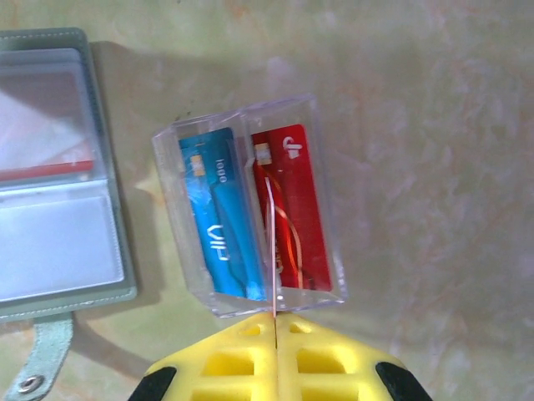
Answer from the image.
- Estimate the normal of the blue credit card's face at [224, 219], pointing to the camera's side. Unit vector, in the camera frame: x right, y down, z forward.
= [-0.57, 0.25, -0.78]
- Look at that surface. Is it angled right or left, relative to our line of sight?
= left
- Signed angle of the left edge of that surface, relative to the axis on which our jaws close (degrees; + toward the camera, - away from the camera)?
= -34
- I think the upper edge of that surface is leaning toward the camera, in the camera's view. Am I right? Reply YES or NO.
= YES
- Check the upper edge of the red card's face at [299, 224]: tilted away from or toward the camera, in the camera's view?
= toward
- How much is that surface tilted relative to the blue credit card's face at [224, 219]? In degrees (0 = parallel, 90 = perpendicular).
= 9°
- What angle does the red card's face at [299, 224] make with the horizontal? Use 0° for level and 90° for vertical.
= 38°
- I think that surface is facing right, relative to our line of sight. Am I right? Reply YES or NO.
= NO
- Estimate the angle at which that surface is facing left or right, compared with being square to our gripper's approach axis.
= left by 26°
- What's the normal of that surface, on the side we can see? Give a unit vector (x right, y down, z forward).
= [-0.44, 0.29, -0.85]
